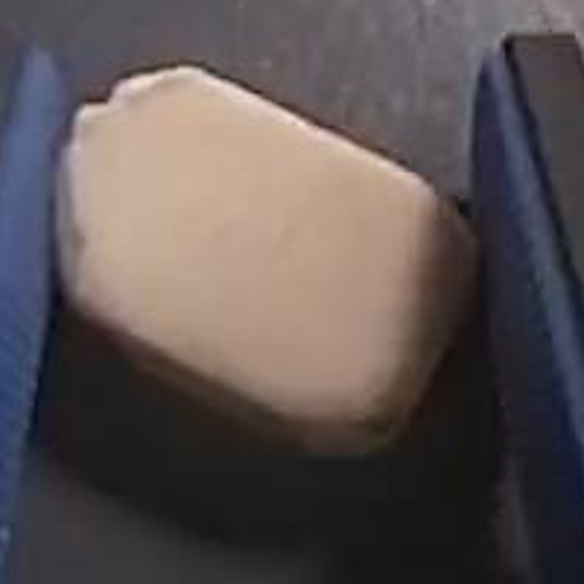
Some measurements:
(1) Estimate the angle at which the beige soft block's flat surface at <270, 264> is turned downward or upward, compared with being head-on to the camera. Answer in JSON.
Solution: {"direction": "up", "degrees": 15}
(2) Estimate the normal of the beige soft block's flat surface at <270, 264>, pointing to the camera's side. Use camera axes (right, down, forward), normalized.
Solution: (0.00, -0.24, -0.97)
